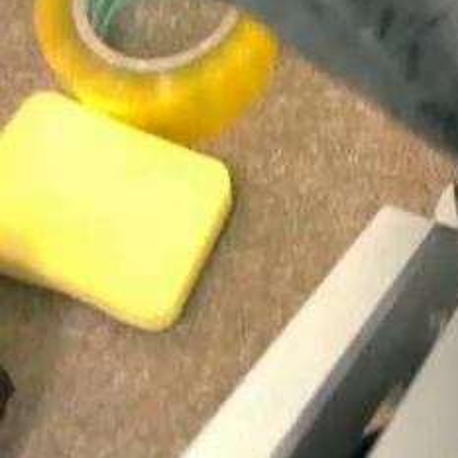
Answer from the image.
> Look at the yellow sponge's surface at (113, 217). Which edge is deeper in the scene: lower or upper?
upper
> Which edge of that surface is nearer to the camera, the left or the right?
right
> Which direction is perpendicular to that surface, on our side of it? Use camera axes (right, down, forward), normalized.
[-0.11, -0.29, -0.95]
